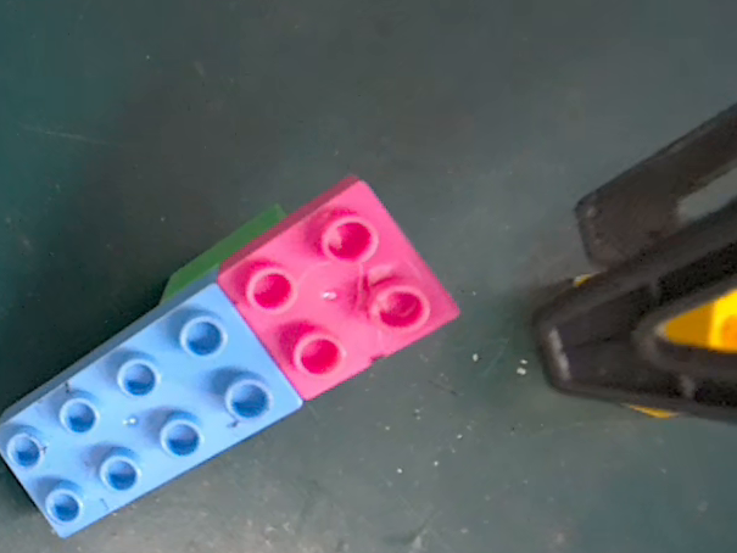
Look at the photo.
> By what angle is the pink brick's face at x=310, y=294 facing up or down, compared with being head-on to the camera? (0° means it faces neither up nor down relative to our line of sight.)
down by 1 degree
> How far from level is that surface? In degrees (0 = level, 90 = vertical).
25 degrees
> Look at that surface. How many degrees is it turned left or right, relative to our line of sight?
right by 15 degrees
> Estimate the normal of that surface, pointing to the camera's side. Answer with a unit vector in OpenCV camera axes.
[0.30, 0.01, -0.95]
